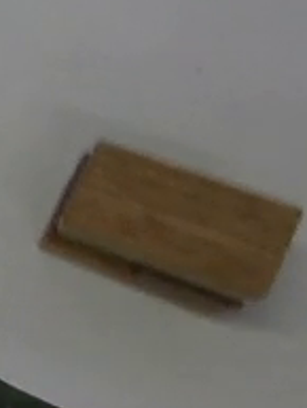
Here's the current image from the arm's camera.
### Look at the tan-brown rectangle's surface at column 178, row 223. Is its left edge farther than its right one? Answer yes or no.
No

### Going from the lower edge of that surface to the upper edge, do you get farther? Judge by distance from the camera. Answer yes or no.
Yes

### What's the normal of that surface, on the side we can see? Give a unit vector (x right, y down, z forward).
[0.21, -0.17, -0.96]

